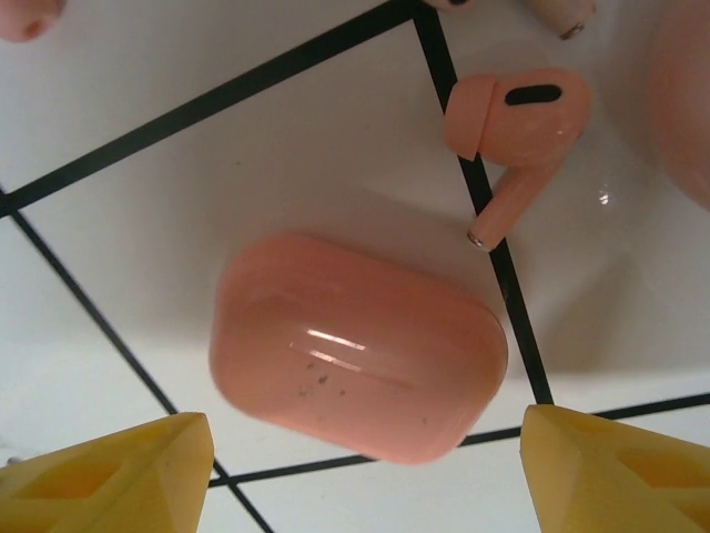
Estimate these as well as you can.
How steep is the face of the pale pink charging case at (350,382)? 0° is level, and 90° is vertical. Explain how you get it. Normal (right, down, forward): (-0.12, 0.42, -0.90)
Up: (-0.14, 0.47, -0.87)
Result: 4°
